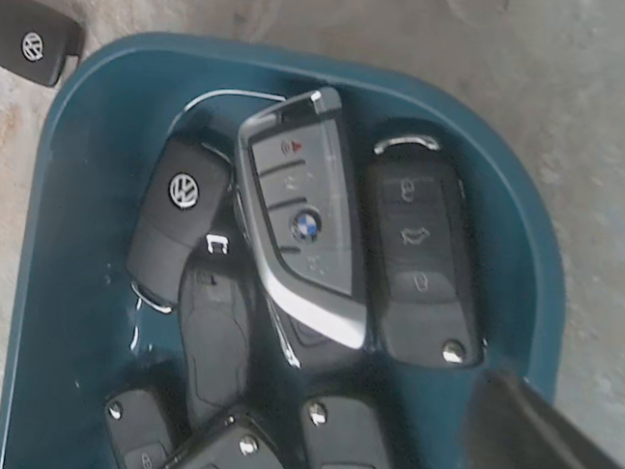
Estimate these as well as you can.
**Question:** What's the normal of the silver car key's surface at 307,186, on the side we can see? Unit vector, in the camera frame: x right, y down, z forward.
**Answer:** x=-0.15, y=-0.02, z=-0.99

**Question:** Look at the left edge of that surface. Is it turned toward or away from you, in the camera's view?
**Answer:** away

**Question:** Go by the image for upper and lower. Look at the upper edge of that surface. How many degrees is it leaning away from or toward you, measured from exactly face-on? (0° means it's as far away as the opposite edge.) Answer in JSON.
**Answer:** {"direction": "away", "degrees": 5}

